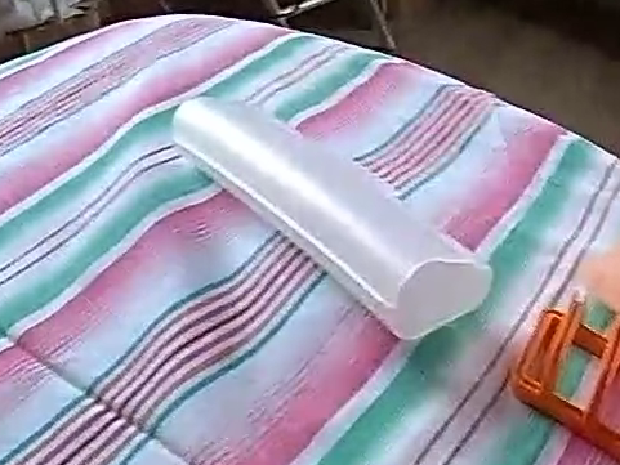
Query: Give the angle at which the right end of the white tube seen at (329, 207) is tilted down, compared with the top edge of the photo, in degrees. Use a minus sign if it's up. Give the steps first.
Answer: Ends: right (467, 325); left (180, 104)
Result: 38
